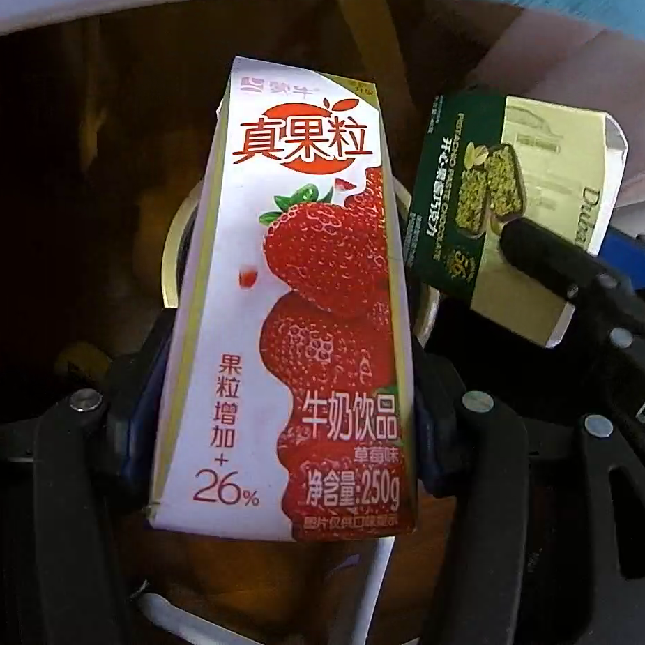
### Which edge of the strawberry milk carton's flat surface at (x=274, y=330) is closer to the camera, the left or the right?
Left.

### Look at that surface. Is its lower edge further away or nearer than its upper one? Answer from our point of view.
Nearer.

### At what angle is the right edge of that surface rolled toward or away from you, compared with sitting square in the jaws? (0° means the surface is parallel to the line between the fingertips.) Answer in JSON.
{"direction": "away", "degrees": 9}

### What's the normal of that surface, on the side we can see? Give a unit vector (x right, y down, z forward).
[0.26, -0.36, -0.90]

